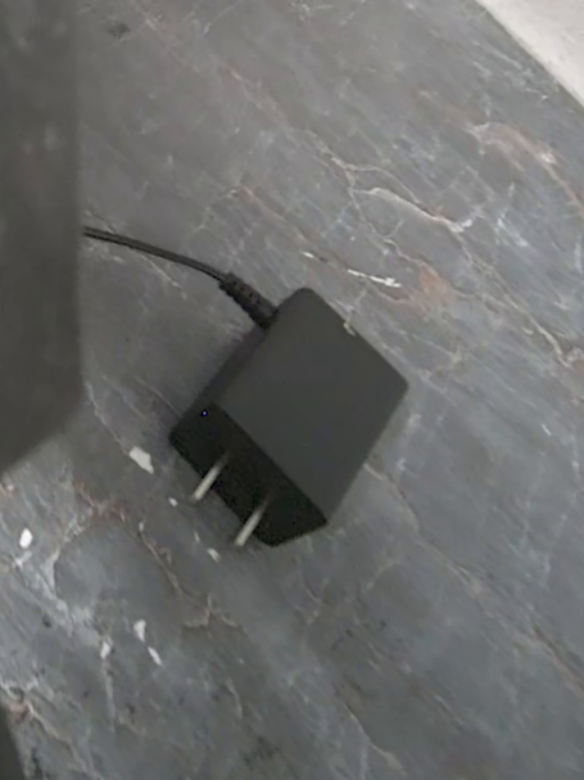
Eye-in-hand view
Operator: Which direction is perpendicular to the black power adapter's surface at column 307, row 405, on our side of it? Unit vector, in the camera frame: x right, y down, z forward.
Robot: [0.56, -0.38, -0.74]
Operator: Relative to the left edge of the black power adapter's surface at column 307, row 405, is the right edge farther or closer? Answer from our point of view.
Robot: farther
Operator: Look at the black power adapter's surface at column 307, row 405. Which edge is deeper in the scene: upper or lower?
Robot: upper
